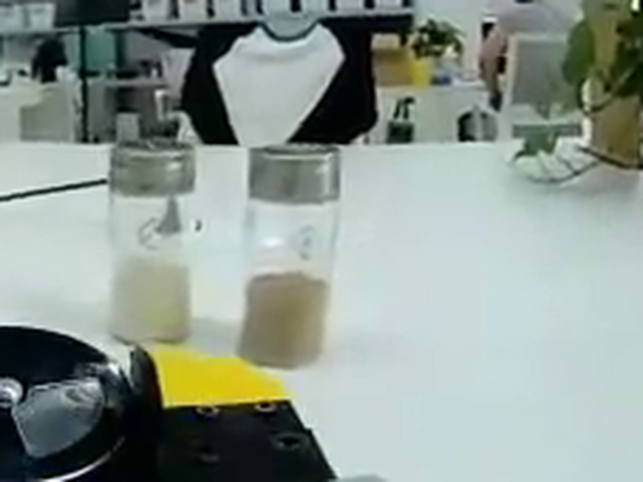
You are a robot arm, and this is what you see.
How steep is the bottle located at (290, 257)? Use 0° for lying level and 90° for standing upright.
89 degrees

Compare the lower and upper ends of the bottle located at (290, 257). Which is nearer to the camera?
the upper end

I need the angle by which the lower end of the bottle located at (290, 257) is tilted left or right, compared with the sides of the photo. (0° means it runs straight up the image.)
left by 5 degrees

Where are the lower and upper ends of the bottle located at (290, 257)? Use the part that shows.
(277, 367) and (296, 146)

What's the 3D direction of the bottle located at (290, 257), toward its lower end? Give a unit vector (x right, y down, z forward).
[-0.05, 0.95, 0.30]

